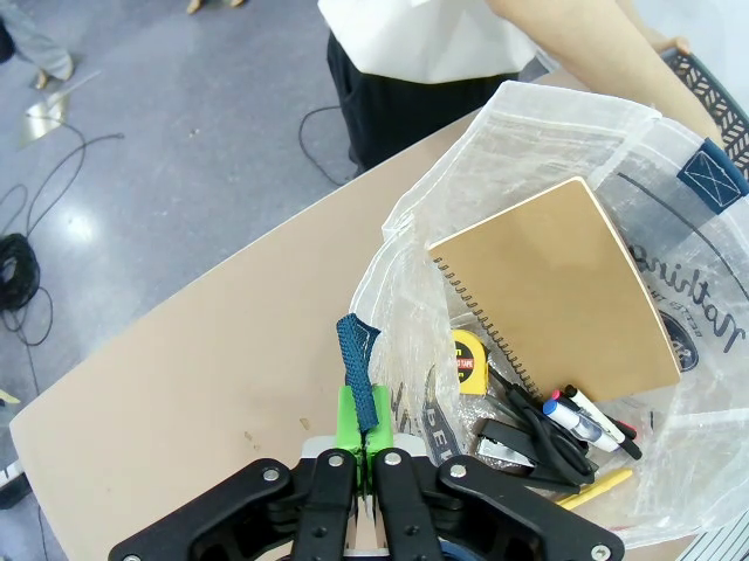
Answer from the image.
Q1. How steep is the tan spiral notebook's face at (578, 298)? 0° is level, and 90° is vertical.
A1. 56 degrees

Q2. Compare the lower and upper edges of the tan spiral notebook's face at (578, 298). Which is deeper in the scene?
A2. lower

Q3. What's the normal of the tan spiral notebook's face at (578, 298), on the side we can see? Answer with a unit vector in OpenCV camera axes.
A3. (-0.45, 0.55, -0.70)

